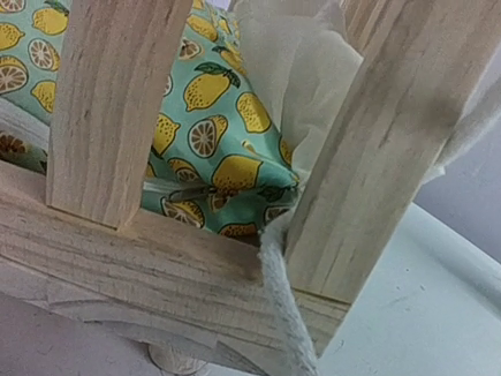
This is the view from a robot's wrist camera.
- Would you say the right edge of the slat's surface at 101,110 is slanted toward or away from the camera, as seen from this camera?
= Toward the camera.
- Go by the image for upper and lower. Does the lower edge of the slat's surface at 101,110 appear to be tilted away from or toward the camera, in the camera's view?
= Away from the camera.
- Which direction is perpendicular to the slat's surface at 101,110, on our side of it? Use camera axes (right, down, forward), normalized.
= x=-0.10, y=0.42, z=-0.90
